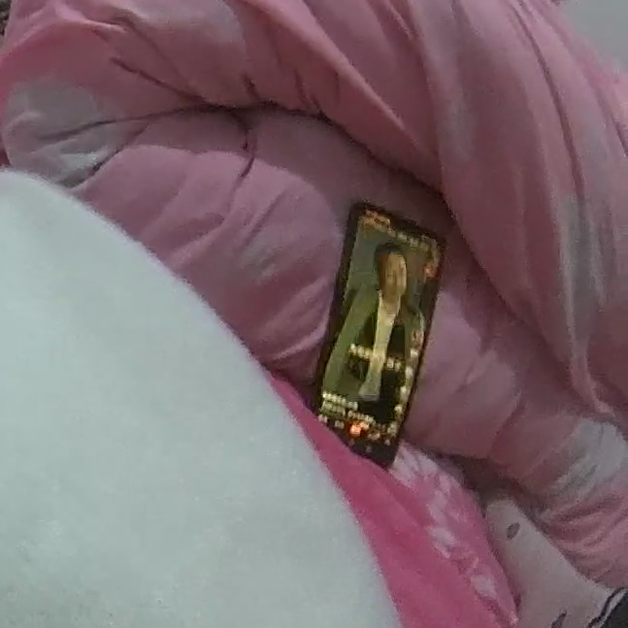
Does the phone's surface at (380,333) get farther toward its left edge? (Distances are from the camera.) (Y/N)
N
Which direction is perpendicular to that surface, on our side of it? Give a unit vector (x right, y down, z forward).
x=0.38, y=0.03, z=-0.93
